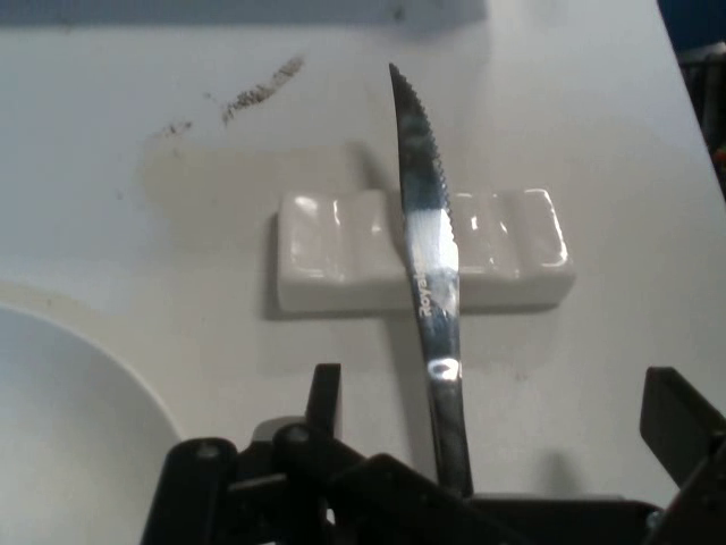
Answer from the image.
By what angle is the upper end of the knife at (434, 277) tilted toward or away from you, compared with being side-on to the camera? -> Away by 13°.
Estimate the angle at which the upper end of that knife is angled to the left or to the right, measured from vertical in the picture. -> Left by 7°.
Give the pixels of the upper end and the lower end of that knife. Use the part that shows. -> (408, 61) and (461, 496)
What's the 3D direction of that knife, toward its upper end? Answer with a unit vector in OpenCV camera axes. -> (-0.09, -0.97, 0.22)
